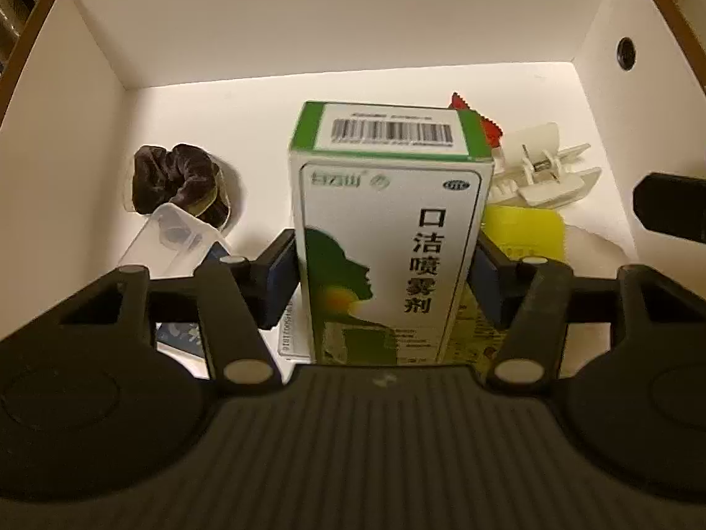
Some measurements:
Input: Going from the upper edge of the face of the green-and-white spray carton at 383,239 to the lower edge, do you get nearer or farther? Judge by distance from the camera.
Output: Farther.
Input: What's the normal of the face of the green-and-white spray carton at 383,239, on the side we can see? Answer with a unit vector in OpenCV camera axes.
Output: (-0.10, 0.65, -0.76)
